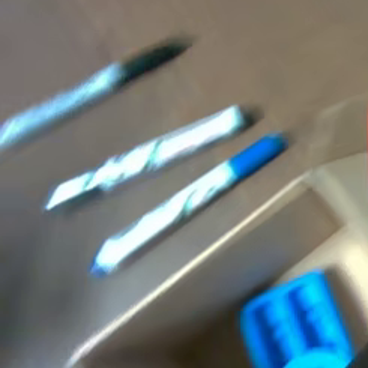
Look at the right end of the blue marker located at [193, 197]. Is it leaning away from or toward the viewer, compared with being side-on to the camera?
Toward.
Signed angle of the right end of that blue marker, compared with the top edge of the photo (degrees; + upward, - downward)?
34
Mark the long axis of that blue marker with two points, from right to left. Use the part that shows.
[282, 137] and [87, 269]
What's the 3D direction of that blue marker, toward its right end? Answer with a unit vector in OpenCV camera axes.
x=0.78, y=-0.60, z=-0.18
